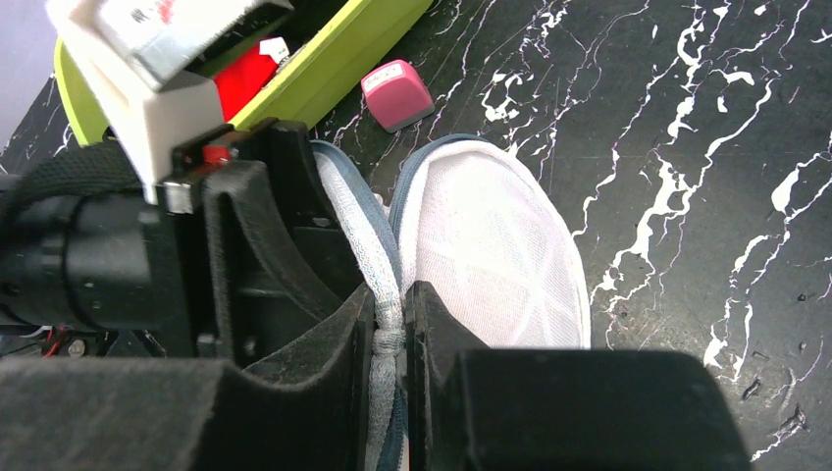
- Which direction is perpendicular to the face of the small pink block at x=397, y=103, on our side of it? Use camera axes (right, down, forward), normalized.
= [0.28, 0.87, -0.41]
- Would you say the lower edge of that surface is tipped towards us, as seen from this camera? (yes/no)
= No.
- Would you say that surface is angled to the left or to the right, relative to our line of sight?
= Right.
